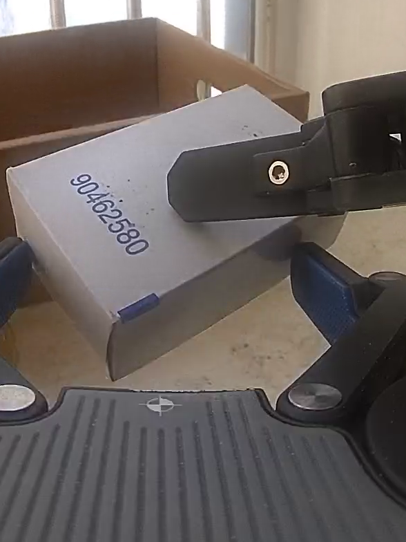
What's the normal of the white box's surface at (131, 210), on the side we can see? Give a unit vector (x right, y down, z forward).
(0.14, -0.52, -0.84)
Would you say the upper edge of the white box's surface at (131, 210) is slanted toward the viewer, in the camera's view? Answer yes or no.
No.
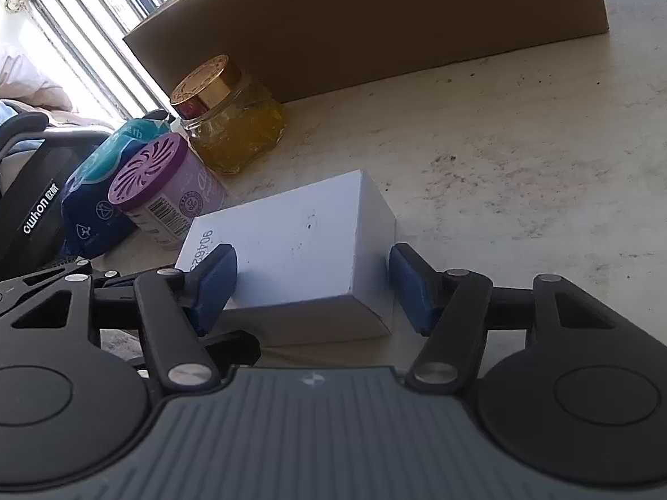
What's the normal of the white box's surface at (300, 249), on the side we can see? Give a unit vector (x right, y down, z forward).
(-0.45, -0.53, -0.72)
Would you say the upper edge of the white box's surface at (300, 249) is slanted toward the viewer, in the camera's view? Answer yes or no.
No.
